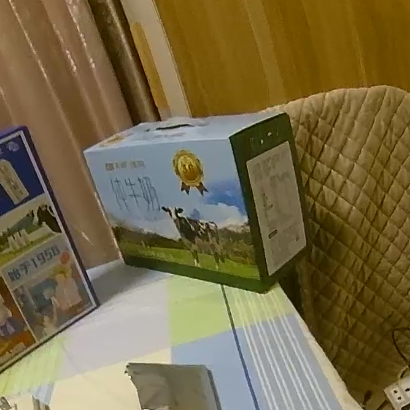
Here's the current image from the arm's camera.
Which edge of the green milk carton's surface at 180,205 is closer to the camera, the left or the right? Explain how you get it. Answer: Normal (right, down, forward): (-0.62, 0.39, -0.68)
Result: Right.
